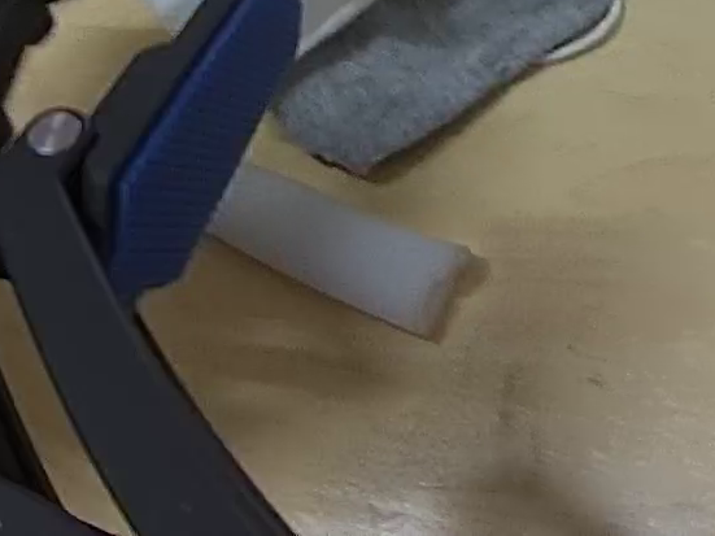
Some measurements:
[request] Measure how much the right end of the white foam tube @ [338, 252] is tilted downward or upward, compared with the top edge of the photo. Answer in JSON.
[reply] {"direction": "down", "degrees": 25}
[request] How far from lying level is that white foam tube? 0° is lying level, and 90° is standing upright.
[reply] 1 deg
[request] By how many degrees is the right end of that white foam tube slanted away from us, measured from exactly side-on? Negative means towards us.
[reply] -37
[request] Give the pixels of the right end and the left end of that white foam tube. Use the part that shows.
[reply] [455, 302] and [224, 192]
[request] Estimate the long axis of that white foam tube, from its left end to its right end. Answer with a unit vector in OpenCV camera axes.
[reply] (0.75, 0.34, -0.57)
